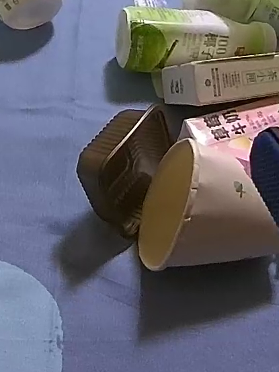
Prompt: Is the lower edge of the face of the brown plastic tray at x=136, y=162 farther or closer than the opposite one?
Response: farther

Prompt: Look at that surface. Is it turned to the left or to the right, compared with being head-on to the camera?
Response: to the right

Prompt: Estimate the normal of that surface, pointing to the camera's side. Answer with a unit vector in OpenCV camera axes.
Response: x=0.77, y=0.30, z=-0.57

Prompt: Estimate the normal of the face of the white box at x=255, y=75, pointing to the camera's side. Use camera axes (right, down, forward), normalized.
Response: x=0.26, y=0.14, z=-0.95

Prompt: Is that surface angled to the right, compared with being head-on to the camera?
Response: yes

